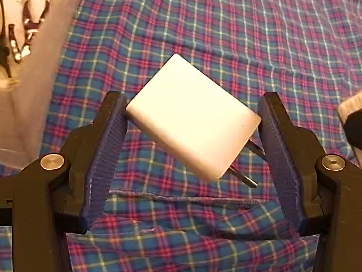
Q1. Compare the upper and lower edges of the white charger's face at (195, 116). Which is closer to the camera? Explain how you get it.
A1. Normal (right, down, forward): (0.10, -0.17, -0.98)
Result: Lower

